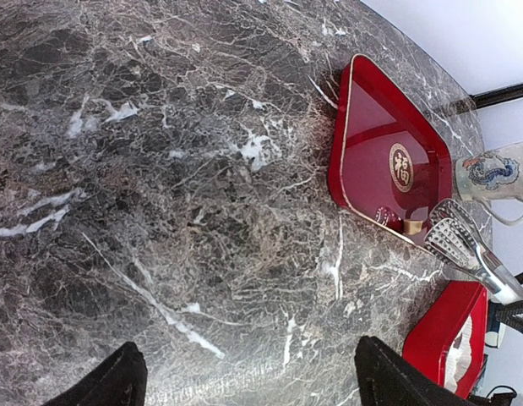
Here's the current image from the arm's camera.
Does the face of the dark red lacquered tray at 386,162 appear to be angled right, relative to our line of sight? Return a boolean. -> True
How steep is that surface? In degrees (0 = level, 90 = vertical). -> 1 deg.
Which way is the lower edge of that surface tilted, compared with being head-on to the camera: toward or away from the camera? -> Toward.
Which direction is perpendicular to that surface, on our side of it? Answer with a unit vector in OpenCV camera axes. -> [0.54, -0.09, -0.84]
